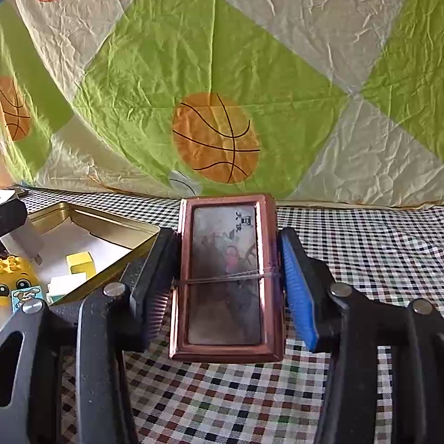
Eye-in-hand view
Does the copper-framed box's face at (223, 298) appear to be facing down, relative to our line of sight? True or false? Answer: false
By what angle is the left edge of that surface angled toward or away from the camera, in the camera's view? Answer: 9° away from the camera
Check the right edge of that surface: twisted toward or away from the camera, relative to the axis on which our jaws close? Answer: toward the camera
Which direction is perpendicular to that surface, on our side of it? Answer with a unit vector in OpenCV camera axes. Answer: (-0.16, -0.40, -0.90)
